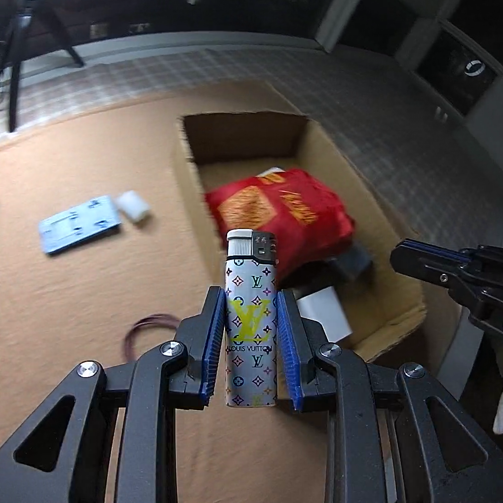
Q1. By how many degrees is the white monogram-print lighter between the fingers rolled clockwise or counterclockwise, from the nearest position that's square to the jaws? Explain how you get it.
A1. Ends: upper <251, 228>; lower <251, 407>
Axis, lower to upper (right, down, forward): [0.00, -0.98, 0.21]
Fingers: [-0.02, -0.38, 0.92]
Result: 0 deg

